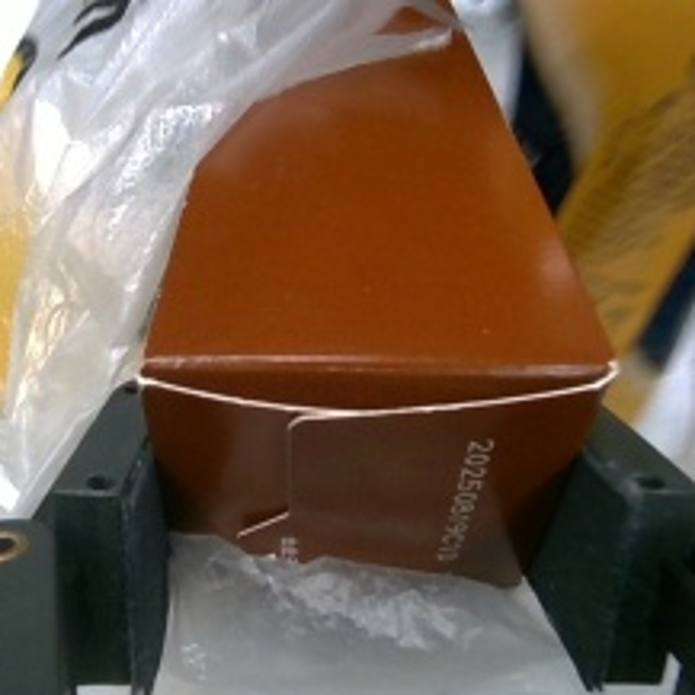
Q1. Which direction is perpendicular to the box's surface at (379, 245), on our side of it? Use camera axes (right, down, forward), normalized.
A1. x=0.06, y=-0.69, z=-0.72

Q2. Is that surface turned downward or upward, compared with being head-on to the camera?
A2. Up.

